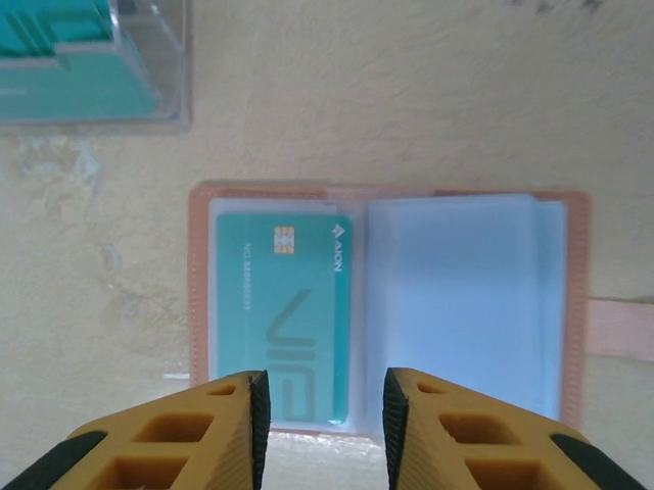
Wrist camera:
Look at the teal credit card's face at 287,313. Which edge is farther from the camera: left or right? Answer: The left edge.
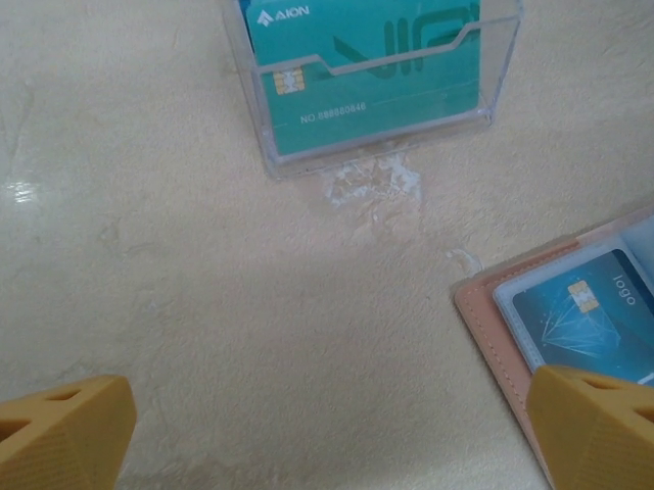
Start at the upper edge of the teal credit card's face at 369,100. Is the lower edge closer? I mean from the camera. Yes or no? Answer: No.
